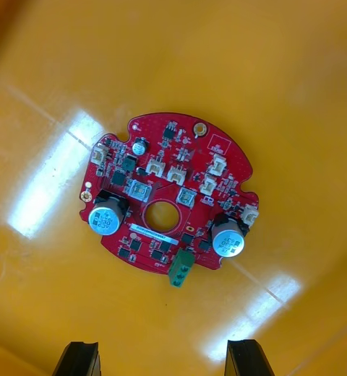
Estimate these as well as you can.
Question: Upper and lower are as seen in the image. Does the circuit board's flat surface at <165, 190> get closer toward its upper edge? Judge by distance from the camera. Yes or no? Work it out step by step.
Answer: Normal (right, down, forward): (-0.05, 0.33, -0.94)
Result: Yes.

